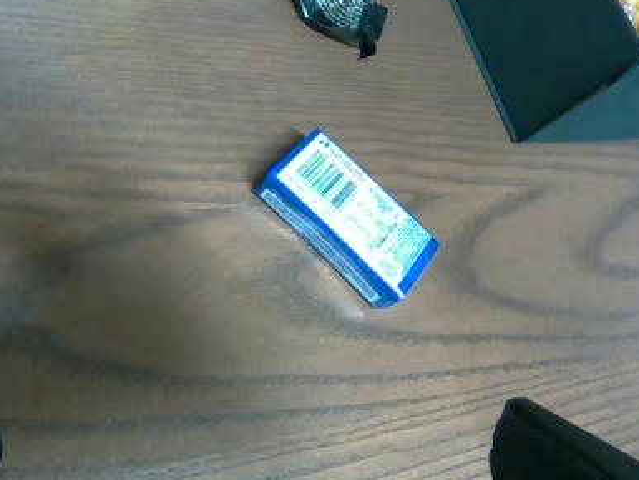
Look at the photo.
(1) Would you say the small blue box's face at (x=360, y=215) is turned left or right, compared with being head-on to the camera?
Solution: right
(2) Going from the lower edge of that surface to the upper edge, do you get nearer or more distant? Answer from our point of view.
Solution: more distant
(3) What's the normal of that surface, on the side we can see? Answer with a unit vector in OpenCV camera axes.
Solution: [0.42, -0.33, -0.85]
